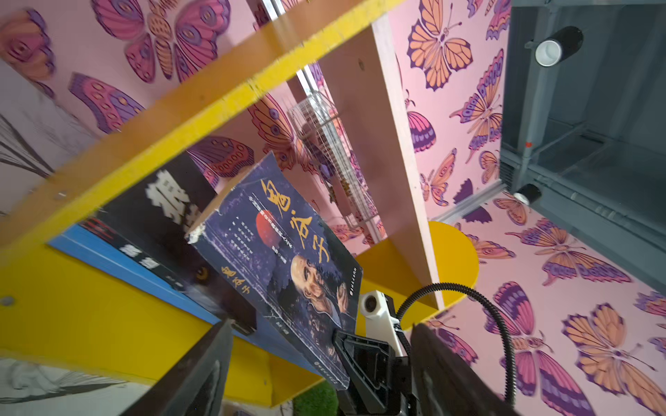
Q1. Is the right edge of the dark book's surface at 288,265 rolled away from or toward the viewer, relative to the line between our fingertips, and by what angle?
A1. 56° away from the viewer

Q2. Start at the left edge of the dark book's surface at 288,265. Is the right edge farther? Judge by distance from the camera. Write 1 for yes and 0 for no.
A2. 1

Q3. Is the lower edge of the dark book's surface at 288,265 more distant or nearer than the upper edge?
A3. nearer

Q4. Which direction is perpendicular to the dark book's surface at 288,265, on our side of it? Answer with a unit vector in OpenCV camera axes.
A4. [0.86, -0.32, -0.41]

